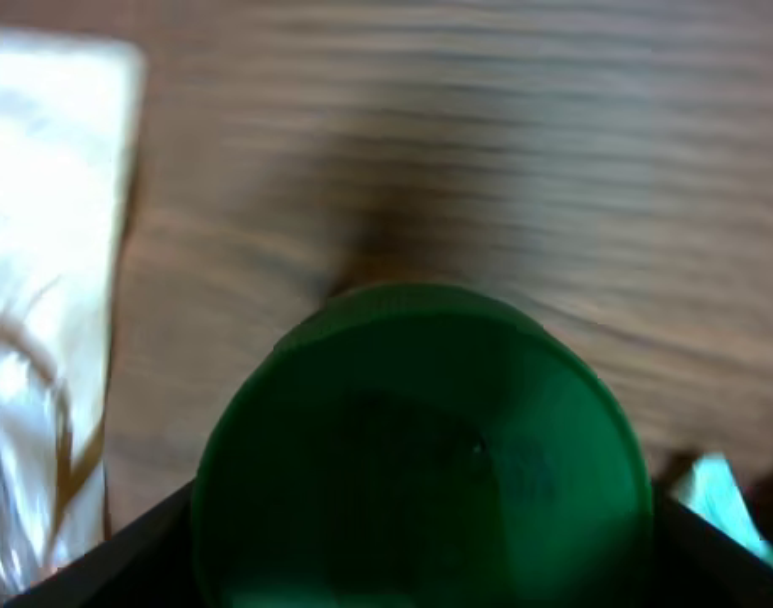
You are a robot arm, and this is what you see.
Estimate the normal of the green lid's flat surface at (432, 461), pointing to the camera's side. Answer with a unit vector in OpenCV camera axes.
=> (-0.02, 0.06, -1.00)
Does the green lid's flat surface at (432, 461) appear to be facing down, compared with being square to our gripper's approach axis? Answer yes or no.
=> no
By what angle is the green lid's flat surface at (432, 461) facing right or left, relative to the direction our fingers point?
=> right by 4°
